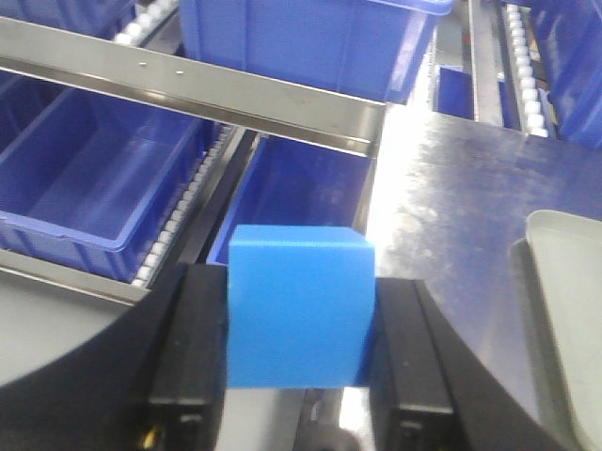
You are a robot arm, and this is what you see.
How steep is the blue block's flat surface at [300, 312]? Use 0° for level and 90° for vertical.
70°

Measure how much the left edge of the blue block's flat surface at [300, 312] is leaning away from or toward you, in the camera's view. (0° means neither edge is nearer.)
toward me by 3°

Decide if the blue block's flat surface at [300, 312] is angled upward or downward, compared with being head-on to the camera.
downward

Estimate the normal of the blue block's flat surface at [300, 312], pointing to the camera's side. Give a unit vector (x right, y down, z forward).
x=0.05, y=0.39, z=-0.92

